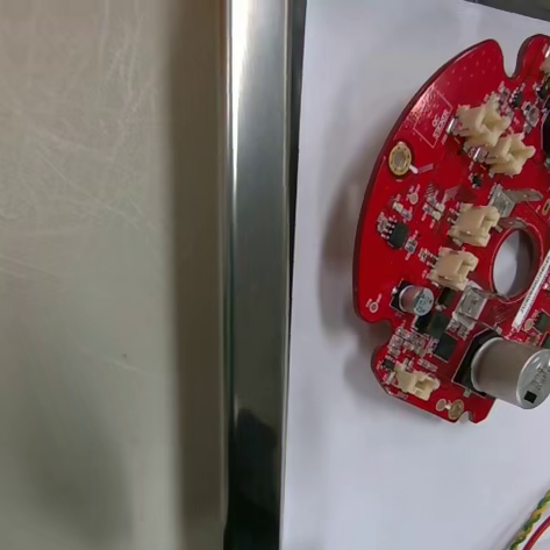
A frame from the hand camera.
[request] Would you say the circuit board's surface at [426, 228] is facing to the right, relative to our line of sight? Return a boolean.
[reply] true
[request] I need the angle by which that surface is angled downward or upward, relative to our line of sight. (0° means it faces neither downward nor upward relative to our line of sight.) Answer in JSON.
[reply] {"direction": "down", "degrees": 1}
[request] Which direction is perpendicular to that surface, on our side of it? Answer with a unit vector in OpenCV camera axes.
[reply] [0.36, 0.07, -0.93]
